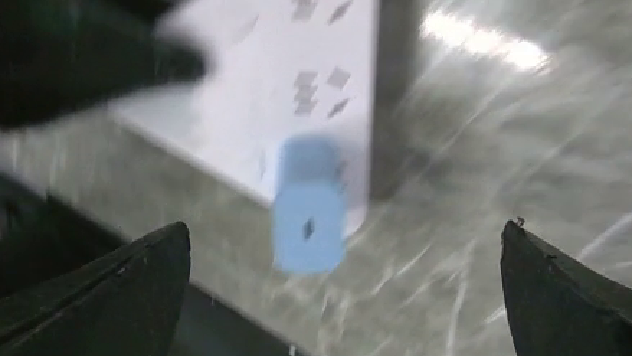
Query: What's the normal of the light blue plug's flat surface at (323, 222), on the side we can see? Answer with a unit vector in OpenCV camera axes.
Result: [-0.10, 0.38, -0.92]
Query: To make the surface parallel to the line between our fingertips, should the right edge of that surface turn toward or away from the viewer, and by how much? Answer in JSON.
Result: {"turn": "away", "degrees": 1}
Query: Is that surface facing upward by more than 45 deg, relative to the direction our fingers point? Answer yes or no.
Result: no
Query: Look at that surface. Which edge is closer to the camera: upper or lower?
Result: upper
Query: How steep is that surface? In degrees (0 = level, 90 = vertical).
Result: 29 deg
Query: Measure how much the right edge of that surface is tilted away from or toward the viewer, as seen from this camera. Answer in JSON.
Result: {"direction": "toward", "degrees": 6}
